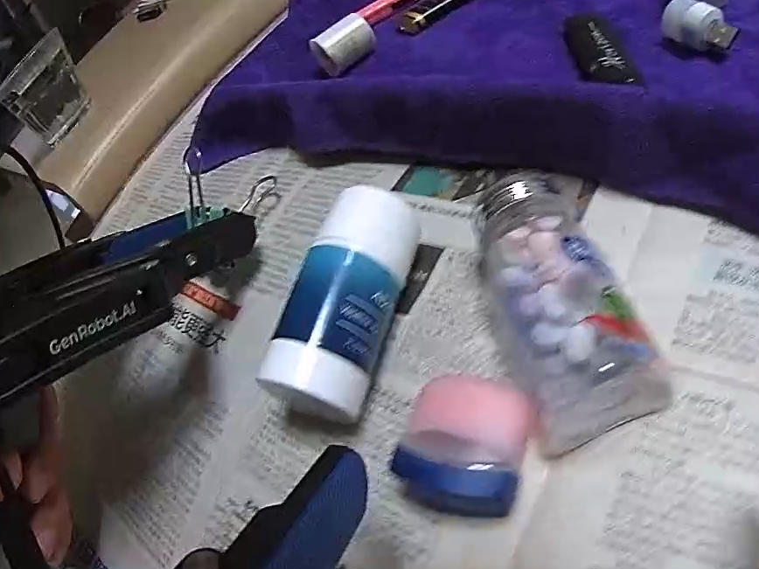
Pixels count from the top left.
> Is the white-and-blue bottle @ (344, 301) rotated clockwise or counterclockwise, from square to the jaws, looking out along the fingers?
clockwise
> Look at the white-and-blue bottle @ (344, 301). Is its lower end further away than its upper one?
no
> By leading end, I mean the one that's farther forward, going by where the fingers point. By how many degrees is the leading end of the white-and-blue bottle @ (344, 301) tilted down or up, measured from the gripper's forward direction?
47° up
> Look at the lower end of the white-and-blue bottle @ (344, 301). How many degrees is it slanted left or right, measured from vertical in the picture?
21° left
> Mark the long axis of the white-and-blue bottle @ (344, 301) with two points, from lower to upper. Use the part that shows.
(304, 415) and (391, 190)
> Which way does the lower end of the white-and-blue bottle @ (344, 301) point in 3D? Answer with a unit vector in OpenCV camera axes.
[-0.33, 0.86, -0.40]
